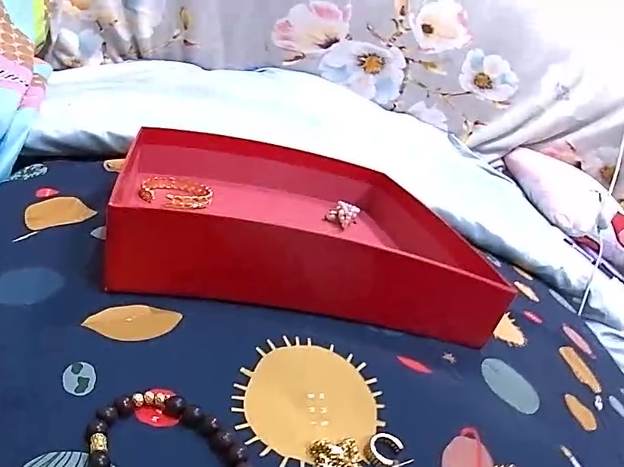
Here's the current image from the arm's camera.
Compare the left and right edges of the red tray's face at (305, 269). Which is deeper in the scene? The right edge.
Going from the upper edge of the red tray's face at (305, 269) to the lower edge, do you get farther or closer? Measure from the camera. Farther.
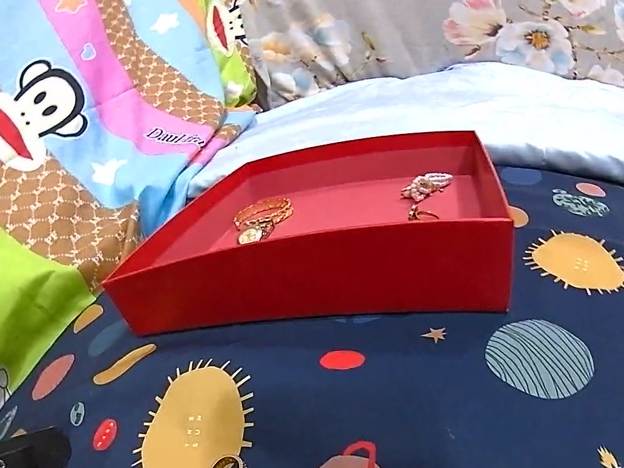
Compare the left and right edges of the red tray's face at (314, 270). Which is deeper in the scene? The left edge.
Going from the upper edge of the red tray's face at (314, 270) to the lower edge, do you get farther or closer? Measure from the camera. Farther.
